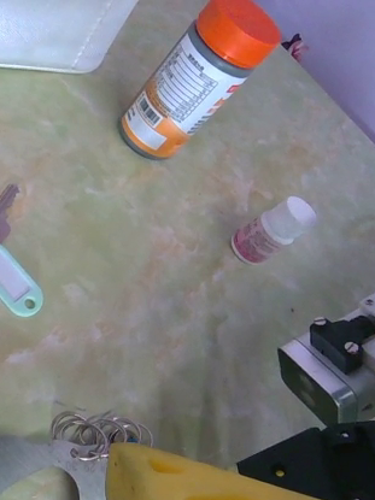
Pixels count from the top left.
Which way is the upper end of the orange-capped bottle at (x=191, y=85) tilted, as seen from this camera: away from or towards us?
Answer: towards
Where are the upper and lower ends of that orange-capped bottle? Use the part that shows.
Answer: (x=261, y=9) and (x=133, y=149)
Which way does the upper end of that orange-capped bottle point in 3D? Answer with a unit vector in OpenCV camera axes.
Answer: [0.66, -0.50, -0.56]
